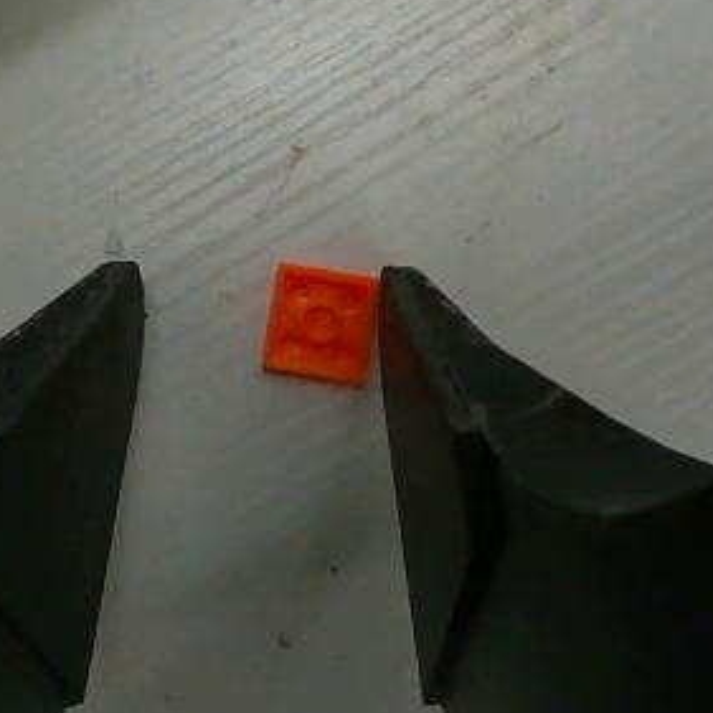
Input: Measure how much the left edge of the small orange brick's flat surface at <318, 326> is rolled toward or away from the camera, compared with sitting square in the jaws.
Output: Away by 1°.
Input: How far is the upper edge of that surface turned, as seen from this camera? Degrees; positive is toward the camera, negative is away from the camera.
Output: -3
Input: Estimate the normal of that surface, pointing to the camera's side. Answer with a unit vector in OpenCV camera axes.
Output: [0.01, -0.03, -1.00]
